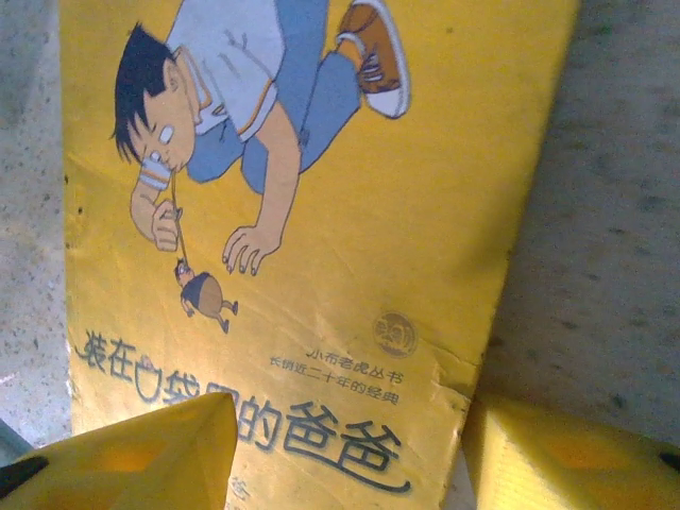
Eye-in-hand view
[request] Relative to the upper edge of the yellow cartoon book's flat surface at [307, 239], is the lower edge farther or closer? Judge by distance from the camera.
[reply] Farther
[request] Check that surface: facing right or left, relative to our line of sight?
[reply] Left
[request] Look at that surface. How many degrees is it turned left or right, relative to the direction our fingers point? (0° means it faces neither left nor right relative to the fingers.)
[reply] 29° left
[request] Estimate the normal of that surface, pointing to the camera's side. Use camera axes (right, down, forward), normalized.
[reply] x=-0.48, y=0.16, z=-0.86
